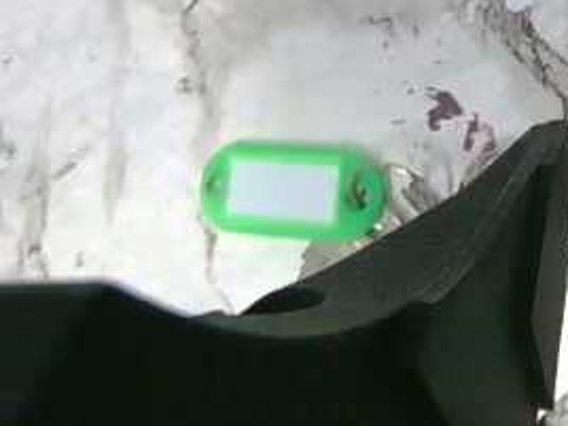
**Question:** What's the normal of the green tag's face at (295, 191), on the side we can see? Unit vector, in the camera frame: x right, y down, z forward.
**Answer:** x=-0.53, y=0.20, z=-0.82

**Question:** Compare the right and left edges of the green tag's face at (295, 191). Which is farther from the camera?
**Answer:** the left edge

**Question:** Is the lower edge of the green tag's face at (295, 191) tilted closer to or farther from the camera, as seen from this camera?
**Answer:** farther from the camera

